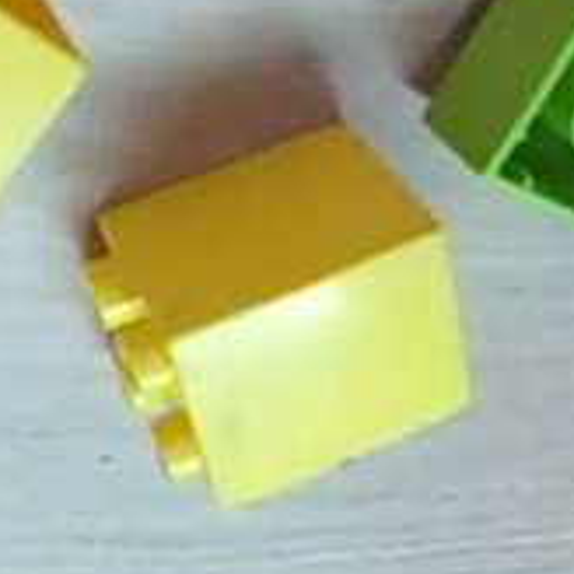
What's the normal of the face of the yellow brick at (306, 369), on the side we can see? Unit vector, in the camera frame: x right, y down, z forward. [0.37, 0.52, -0.77]
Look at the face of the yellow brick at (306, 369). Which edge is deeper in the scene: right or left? Right
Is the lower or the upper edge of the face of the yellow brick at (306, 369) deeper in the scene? Lower
